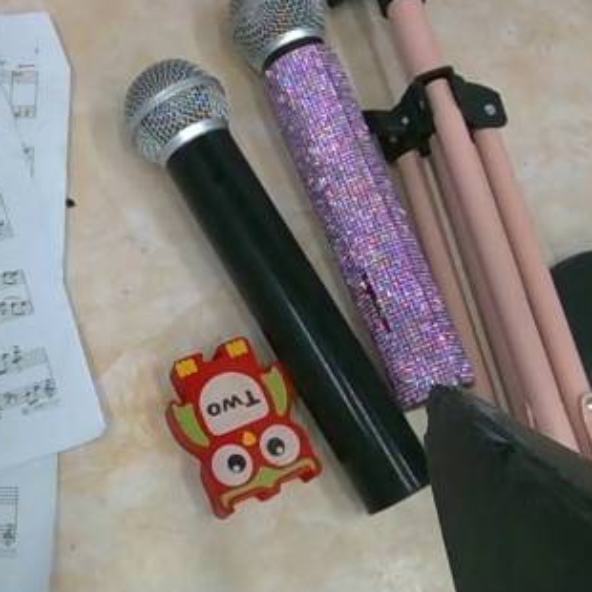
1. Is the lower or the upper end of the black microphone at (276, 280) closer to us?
lower
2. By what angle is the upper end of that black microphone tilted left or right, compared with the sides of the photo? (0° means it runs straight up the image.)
left by 31 degrees
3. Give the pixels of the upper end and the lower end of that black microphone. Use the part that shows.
(148, 68) and (406, 497)
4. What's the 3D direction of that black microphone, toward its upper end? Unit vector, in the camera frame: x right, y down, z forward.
(-0.51, -0.85, 0.16)
